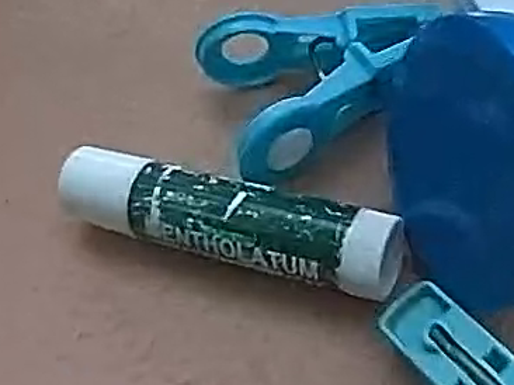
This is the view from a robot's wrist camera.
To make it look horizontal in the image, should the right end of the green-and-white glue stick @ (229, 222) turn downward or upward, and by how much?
turn it 15 degrees up

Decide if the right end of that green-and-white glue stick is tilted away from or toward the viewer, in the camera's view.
toward

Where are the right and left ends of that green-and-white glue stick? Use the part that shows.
(401, 266) and (59, 176)

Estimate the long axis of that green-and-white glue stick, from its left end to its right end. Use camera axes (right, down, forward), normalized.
x=0.89, y=0.21, z=-0.41

